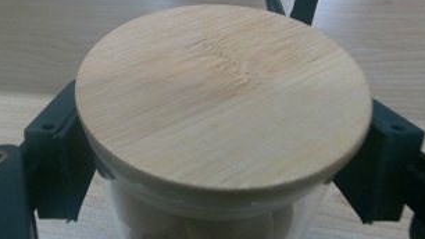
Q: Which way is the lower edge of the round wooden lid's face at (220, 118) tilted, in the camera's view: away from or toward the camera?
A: toward
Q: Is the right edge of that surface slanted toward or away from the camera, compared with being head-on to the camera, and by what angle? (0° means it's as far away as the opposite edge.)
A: away by 6°
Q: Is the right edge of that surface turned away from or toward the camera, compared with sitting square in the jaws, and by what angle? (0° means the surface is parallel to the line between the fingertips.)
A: toward by 1°
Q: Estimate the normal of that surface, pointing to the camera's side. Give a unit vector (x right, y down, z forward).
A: (0.06, -0.67, -0.74)
